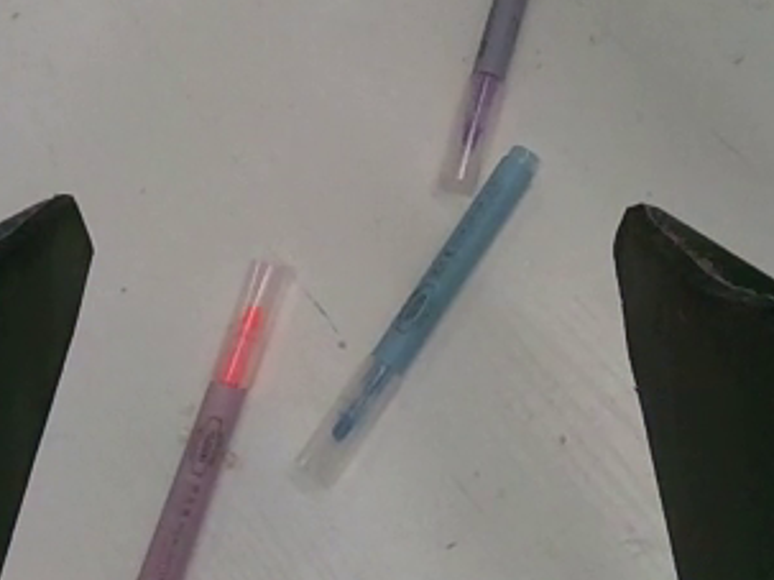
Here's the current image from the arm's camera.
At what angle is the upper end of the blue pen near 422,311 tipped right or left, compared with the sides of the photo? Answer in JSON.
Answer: {"direction": "right", "degrees": 33}
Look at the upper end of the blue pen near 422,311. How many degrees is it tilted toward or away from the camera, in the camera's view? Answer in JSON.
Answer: {"direction": "away", "degrees": 5}
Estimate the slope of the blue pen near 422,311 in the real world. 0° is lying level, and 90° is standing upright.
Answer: 1°
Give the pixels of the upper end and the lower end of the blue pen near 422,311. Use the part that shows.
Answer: 528,150 and 311,480
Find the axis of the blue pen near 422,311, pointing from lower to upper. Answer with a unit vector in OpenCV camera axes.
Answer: (0.56, -0.82, 0.08)
